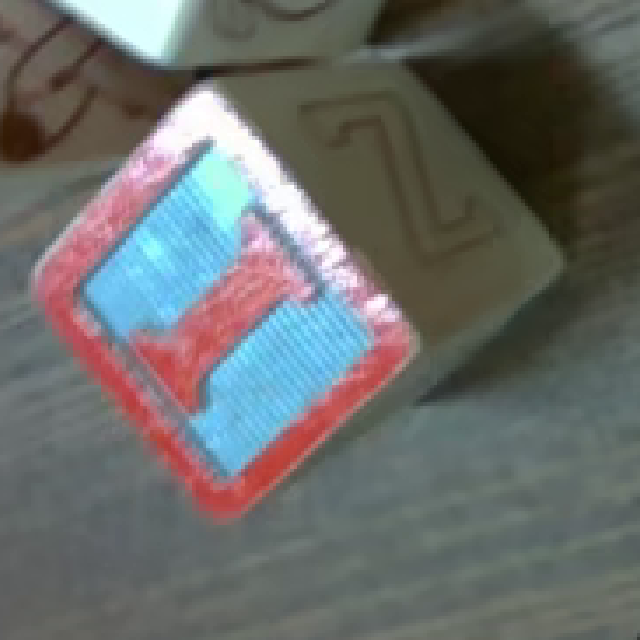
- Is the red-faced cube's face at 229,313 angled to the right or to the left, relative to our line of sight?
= Left.
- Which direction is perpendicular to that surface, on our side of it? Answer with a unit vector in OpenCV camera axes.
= [-0.51, 0.26, -0.82]
